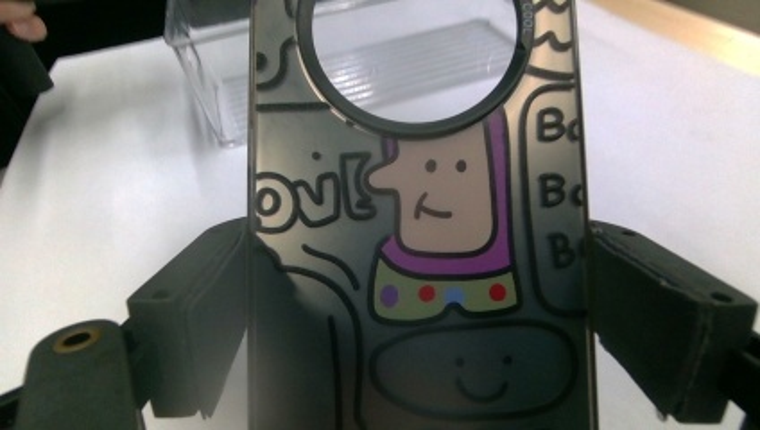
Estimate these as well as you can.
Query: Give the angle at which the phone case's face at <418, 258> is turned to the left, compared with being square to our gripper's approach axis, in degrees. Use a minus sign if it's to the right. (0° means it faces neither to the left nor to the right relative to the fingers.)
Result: 3
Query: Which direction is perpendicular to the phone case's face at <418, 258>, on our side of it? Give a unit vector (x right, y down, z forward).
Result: (-0.04, -0.07, -1.00)
